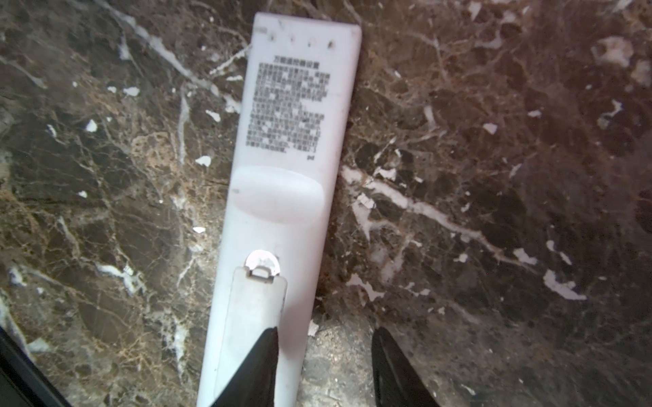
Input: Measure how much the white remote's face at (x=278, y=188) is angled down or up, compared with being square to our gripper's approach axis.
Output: up by 24°
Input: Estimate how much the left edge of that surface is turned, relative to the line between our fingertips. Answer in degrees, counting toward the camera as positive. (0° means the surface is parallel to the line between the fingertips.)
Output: -6
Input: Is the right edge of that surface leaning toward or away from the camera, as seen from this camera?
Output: toward the camera
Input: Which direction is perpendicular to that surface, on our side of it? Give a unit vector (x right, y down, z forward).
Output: (-0.08, 0.01, -1.00)
